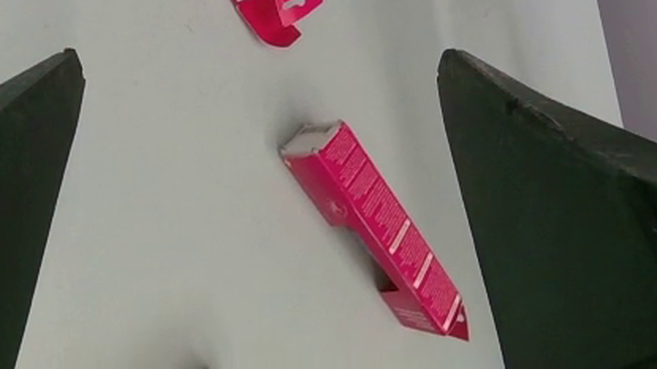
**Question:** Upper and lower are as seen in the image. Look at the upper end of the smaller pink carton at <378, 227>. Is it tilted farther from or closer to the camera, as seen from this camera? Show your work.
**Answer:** Ends: upper <306, 125>; lower <461, 345>
Axis, lower to upper (right, down, forward): [-0.53, -0.72, -0.44]
Result: closer

